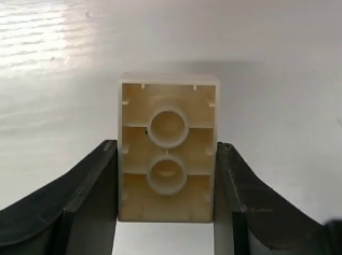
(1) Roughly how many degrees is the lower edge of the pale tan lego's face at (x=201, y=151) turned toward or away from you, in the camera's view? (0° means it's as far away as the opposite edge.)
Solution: Away from me by 13 deg.
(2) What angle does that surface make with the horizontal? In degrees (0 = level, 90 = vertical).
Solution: 4 deg.
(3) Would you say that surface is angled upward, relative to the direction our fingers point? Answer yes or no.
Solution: Yes.
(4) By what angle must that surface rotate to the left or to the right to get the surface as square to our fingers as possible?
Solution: Turn it to the left by 6 deg.
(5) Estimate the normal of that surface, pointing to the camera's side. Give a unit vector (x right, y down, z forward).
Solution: (0.05, 0.16, -0.99)
